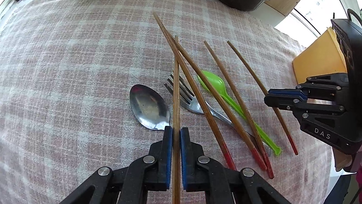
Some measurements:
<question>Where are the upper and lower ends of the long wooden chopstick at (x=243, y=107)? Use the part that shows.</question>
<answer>(x=204, y=40) and (x=272, y=178)</answer>
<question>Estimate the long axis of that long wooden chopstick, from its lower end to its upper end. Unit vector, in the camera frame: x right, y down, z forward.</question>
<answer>(-0.44, -0.88, 0.17)</answer>
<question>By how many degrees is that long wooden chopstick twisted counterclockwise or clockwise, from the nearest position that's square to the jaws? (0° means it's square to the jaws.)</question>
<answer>CCW by 29 deg.</answer>
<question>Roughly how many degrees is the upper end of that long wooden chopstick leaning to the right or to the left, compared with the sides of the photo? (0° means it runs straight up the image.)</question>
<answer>Left by 26 deg.</answer>
